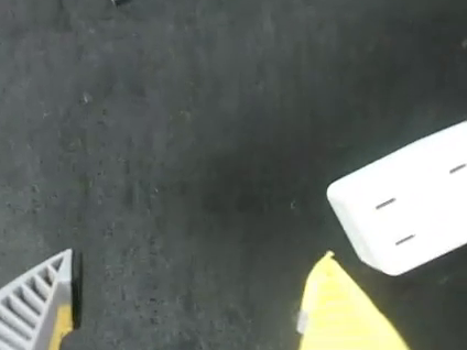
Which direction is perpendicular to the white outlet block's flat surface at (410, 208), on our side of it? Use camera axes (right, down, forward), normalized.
[0.01, -0.04, -1.00]
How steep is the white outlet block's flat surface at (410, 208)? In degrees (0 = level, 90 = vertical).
5°
